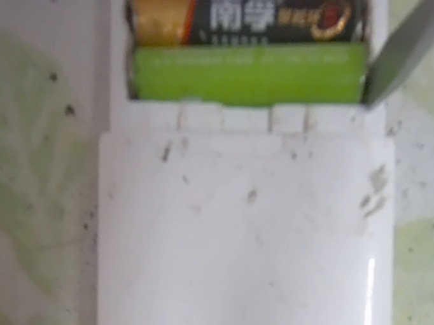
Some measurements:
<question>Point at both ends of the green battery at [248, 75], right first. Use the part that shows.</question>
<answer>[365, 73] and [132, 77]</answer>
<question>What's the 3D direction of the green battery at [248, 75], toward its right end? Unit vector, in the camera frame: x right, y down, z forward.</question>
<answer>(1.00, -0.02, -0.08)</answer>
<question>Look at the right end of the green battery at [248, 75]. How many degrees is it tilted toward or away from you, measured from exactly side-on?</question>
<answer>toward me by 1 deg</answer>
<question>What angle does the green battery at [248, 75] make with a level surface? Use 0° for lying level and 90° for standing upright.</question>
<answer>1 deg</answer>
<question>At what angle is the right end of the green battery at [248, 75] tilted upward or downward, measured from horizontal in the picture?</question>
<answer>upward by 1 deg</answer>
